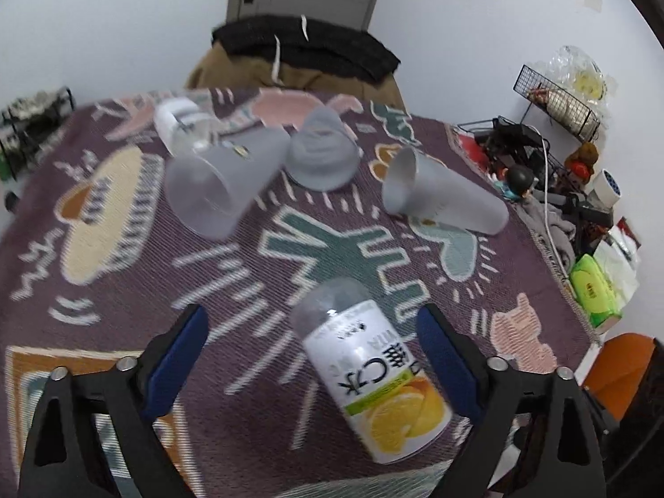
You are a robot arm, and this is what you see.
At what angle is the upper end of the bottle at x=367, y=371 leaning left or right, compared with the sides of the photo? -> left by 33°
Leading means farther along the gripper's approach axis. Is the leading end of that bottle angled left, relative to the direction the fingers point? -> yes
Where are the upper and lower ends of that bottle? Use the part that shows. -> x=314, y=288 and x=420, y=450
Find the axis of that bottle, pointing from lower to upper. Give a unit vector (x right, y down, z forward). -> x=-0.52, y=-0.74, z=0.43
